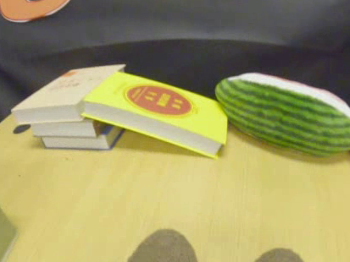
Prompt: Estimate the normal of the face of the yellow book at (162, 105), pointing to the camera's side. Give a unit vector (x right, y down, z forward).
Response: (0.31, -0.78, -0.55)

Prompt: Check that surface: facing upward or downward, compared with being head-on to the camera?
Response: Upward.

